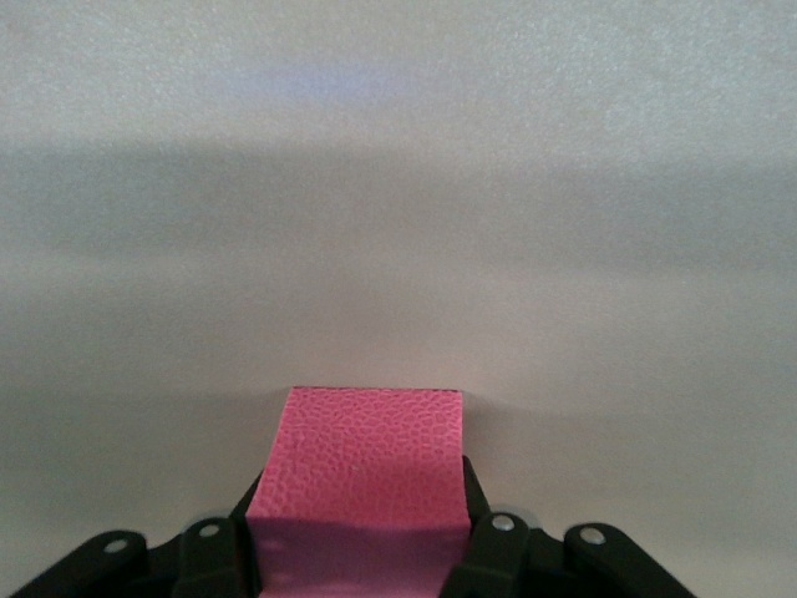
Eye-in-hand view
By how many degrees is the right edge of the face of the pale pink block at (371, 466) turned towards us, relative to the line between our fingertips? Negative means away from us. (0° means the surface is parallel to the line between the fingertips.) 0
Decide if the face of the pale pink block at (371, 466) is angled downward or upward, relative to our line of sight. up
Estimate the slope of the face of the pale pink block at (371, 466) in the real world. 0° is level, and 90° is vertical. 84 deg
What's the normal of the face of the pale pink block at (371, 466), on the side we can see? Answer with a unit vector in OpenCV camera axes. (-0.01, -0.90, -0.43)
